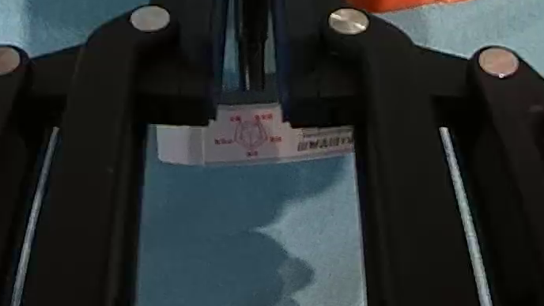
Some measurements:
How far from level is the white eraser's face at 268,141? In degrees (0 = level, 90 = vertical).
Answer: 4 deg
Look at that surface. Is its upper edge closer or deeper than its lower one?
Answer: closer
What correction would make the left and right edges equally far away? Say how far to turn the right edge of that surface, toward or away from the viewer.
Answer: turn it 6 deg toward the viewer
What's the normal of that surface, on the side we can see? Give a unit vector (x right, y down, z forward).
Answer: (0.12, 0.23, -0.97)
